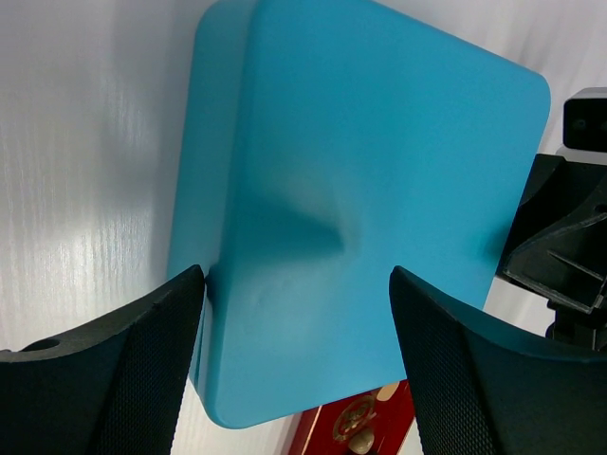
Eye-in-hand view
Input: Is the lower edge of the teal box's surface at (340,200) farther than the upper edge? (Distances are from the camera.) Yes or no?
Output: yes
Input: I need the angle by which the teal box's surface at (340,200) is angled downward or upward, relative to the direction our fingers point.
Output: 28 deg up
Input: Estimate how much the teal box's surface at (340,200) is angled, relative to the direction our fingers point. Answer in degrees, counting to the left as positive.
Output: -32
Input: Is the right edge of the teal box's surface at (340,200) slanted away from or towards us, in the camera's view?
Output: away
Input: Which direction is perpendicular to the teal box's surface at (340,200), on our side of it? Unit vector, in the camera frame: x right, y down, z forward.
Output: (0.49, 0.33, -0.81)
